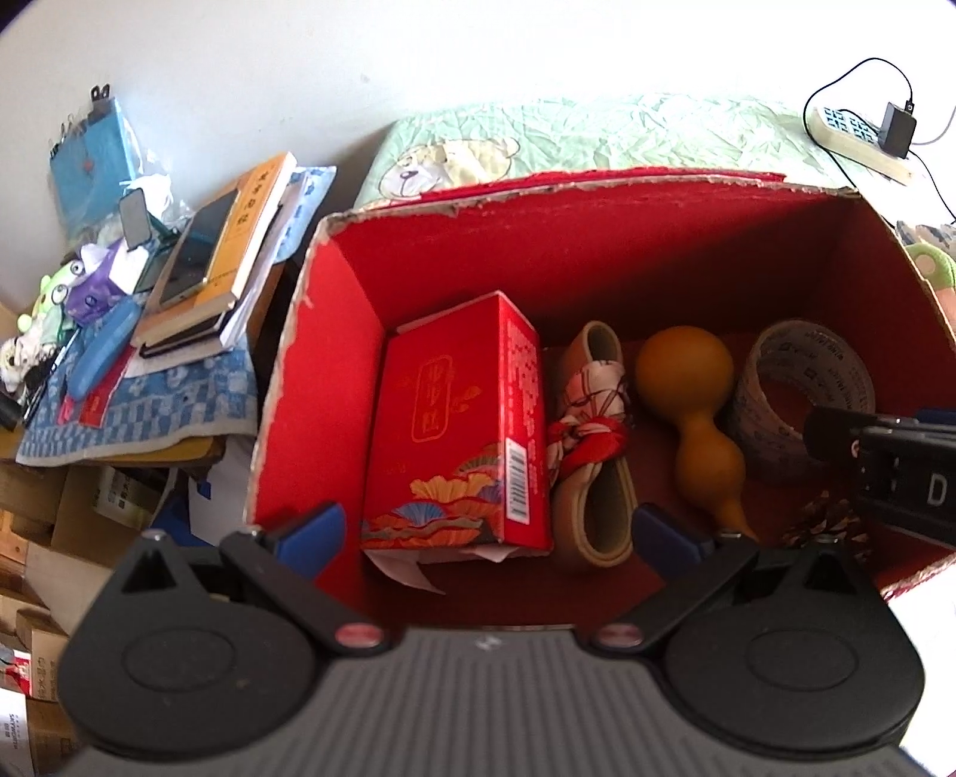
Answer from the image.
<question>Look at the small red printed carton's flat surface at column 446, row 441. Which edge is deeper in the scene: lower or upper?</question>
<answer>The upper edge</answer>
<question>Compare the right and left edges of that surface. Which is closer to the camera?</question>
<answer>The right edge</answer>
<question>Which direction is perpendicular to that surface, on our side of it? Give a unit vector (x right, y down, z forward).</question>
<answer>[-0.53, -0.43, -0.73]</answer>
